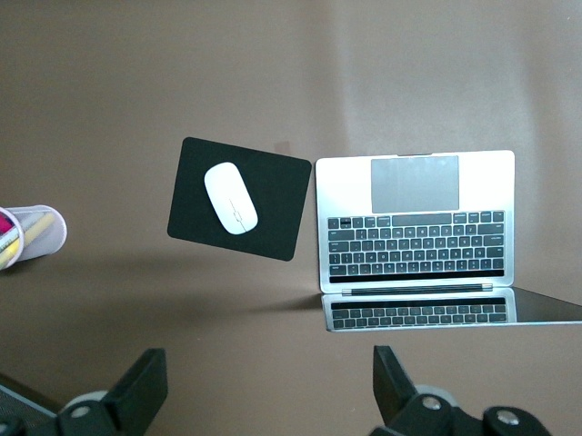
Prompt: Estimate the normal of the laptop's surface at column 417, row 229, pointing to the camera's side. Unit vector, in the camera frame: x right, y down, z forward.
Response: (-0.04, 0.06, -1.00)

